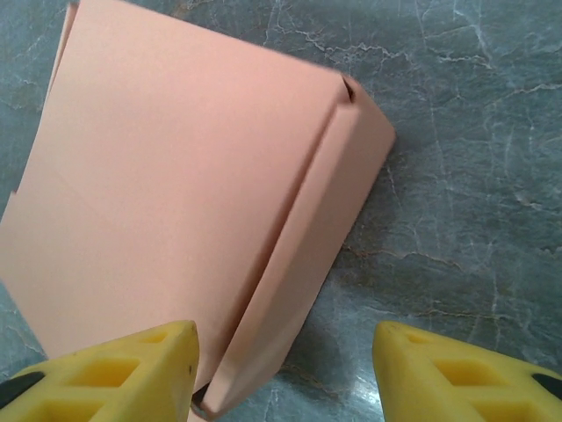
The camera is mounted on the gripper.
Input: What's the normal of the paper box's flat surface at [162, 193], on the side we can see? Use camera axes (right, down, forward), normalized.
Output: (-0.52, -0.09, -0.85)
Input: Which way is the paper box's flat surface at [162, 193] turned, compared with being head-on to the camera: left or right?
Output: left
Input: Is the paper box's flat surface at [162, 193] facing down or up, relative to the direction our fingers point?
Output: up
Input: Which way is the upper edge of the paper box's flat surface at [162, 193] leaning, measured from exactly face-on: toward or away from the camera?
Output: away
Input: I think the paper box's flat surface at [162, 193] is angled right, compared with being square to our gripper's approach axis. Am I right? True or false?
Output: false
